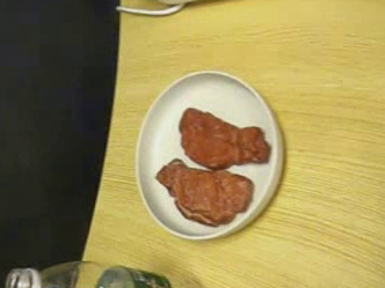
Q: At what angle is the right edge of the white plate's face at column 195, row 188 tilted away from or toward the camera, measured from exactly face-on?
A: toward the camera by 40 degrees
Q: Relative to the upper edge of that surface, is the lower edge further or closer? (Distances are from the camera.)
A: closer
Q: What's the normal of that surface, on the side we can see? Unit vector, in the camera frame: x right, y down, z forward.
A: (-0.64, -0.26, -0.73)
